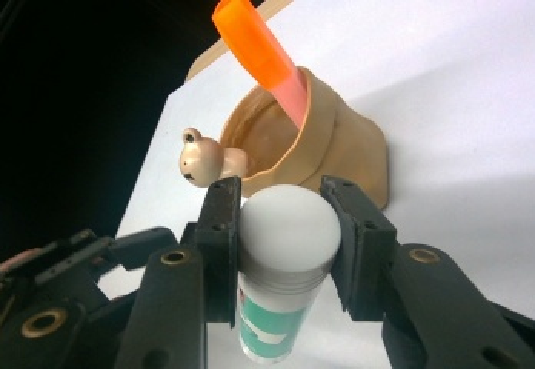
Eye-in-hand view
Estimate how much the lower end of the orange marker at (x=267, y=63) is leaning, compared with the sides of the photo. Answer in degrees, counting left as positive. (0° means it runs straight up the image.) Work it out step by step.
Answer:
Ends: lower (x=311, y=119); upper (x=219, y=1)
Result: -38
